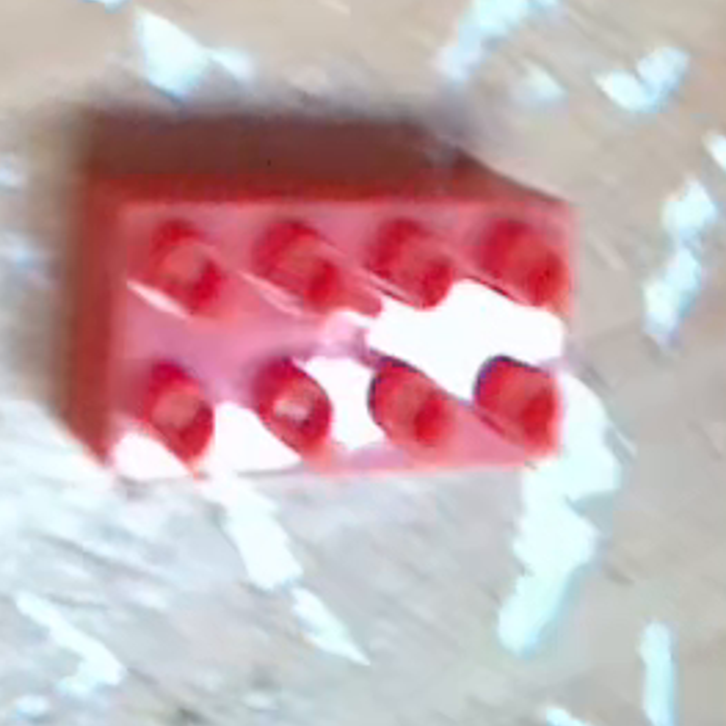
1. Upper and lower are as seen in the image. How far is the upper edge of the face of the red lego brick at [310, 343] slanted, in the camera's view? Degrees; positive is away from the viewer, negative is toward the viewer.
-17
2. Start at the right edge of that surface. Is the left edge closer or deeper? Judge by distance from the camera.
Closer
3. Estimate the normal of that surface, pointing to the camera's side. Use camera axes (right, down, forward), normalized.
[0.52, 0.27, -0.81]
